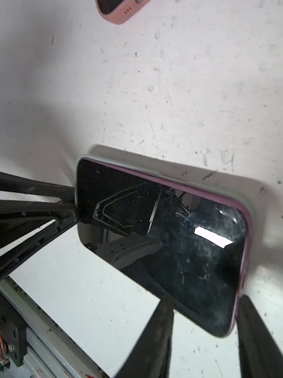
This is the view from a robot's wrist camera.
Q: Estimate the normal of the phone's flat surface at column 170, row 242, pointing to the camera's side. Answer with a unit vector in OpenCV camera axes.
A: [-0.71, 0.17, -0.68]
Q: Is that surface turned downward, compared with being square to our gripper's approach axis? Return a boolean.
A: False
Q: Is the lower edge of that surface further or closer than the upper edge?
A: Further
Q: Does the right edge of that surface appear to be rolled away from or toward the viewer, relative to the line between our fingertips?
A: Toward
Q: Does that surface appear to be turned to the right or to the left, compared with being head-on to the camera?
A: Left
